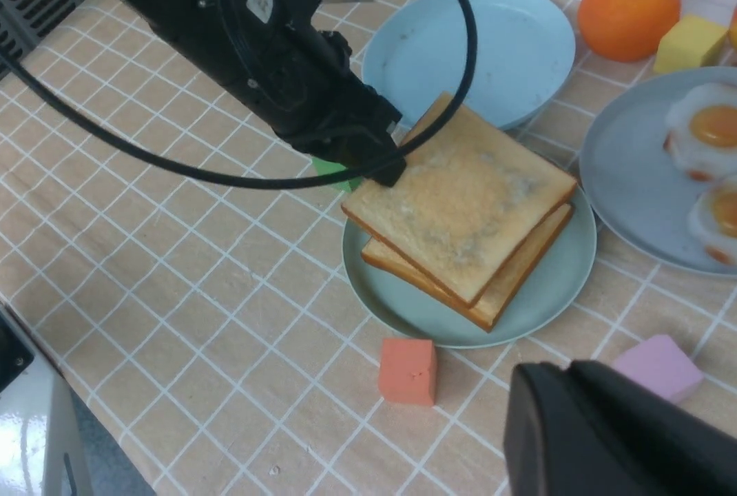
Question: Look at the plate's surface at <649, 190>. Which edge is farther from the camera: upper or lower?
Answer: Upper.

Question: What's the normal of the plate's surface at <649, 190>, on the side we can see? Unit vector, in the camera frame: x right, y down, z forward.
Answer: [-0.19, -0.50, -0.85]

